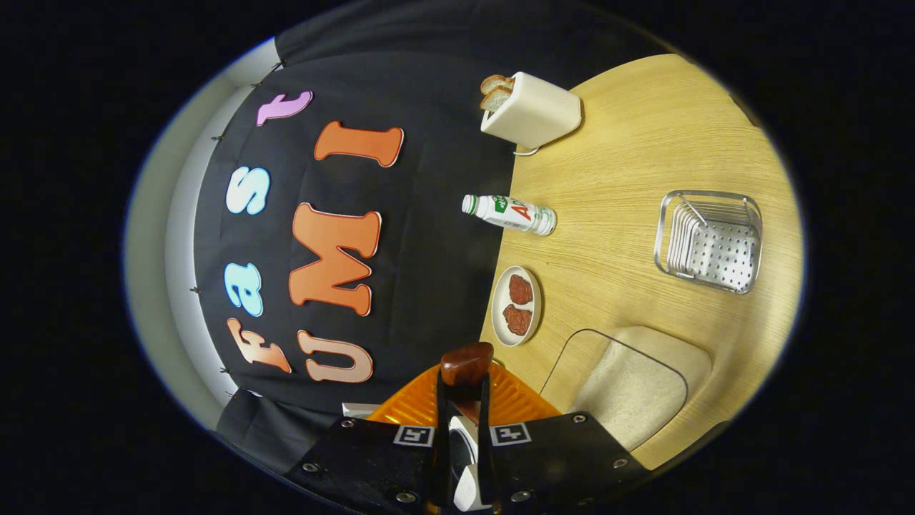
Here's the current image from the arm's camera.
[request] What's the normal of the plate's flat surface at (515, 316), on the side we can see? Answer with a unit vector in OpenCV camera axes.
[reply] [-0.97, -0.12, -0.22]
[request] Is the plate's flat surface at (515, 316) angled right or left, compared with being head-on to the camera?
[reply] Left.
